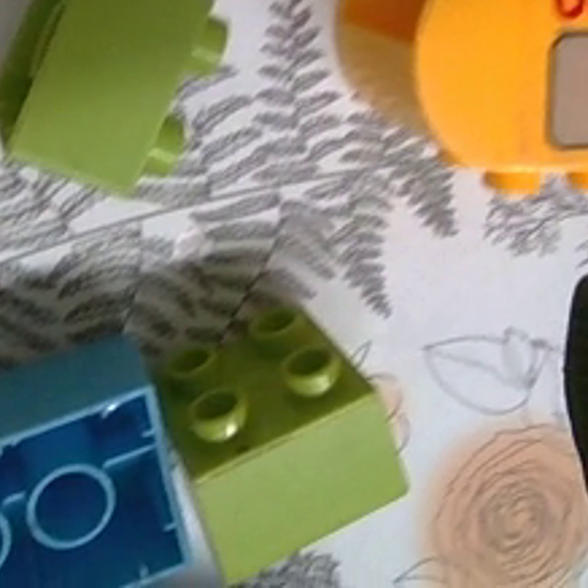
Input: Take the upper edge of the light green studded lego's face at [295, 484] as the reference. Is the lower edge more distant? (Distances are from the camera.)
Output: Yes.
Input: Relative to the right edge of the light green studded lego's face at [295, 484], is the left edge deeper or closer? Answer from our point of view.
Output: Closer.
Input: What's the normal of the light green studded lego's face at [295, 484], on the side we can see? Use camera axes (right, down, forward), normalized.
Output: [0.34, 0.37, -0.86]
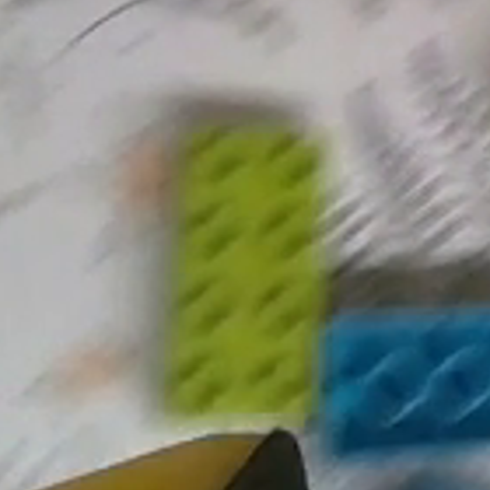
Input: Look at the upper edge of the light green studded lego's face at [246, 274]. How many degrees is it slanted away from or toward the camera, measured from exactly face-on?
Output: 1° away.
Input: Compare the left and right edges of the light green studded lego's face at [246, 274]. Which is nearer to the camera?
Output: Left.
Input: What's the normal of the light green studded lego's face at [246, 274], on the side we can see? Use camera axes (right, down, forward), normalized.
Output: [0.18, -0.03, -0.98]
